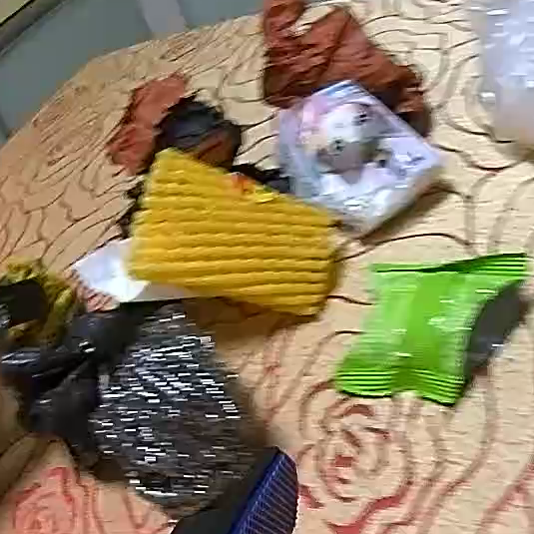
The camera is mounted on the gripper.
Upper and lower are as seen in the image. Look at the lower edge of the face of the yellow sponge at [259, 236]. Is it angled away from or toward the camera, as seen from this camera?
Toward the camera.
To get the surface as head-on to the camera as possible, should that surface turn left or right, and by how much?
Turn it 22° left.
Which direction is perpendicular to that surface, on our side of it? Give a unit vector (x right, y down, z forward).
(0.38, -0.14, -0.91)
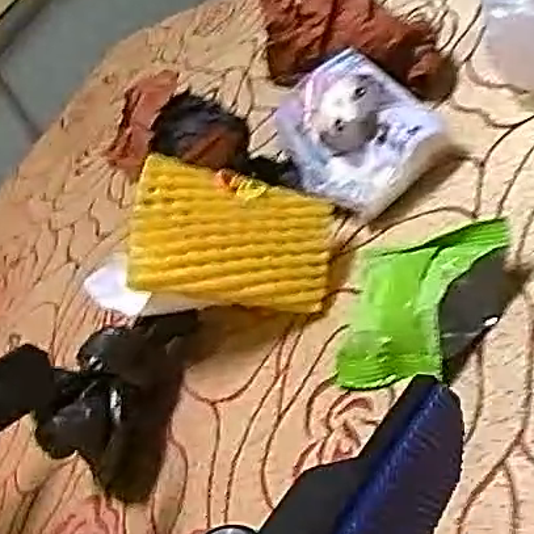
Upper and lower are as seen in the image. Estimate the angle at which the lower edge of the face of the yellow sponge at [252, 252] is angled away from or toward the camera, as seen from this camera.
12° toward the camera.
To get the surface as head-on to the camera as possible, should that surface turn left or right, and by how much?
Turn it 12° left.
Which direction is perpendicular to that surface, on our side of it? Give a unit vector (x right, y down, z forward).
(0.22, -0.18, -0.96)
